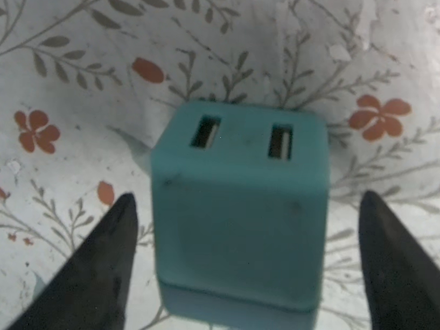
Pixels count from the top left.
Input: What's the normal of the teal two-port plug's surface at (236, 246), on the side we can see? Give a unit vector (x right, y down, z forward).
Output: [-0.25, 0.56, -0.79]
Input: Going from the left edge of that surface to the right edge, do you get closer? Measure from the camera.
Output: yep
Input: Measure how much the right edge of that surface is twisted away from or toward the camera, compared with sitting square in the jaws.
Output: toward the camera by 12°
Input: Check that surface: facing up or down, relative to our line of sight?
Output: down
